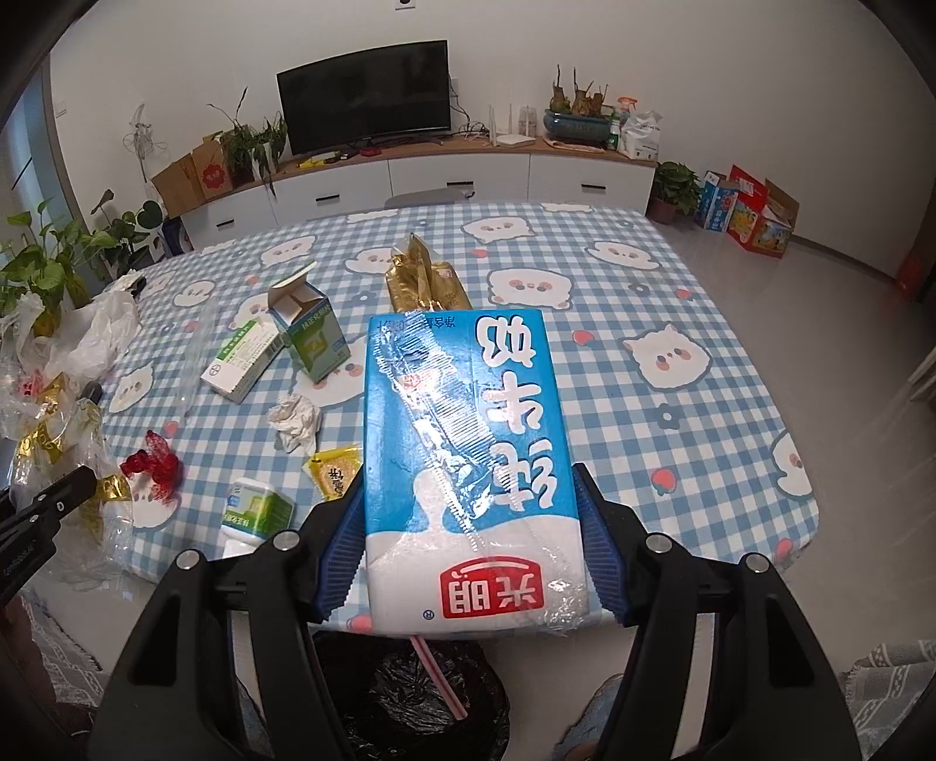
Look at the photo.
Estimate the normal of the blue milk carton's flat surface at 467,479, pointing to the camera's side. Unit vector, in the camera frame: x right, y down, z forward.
(0.03, -0.44, -0.90)
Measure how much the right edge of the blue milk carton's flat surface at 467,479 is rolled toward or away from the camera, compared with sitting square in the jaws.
3 degrees away
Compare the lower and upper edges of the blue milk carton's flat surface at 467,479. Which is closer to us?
lower
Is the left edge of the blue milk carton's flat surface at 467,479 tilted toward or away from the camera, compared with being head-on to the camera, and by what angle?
1 degree toward
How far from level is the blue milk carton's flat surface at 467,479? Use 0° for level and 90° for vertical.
13 degrees
